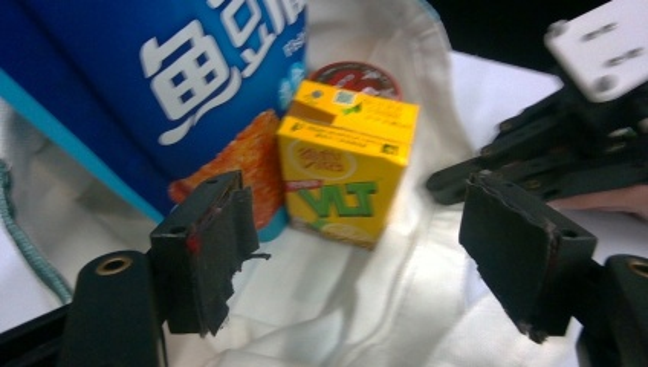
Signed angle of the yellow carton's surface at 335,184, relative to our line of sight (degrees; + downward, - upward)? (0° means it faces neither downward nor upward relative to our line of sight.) 55
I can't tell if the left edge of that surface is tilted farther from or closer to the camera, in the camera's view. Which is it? farther
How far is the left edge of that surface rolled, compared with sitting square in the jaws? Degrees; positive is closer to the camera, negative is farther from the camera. -16
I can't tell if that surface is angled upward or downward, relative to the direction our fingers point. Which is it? down
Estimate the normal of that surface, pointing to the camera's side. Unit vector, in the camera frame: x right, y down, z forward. [-0.28, 0.79, -0.55]
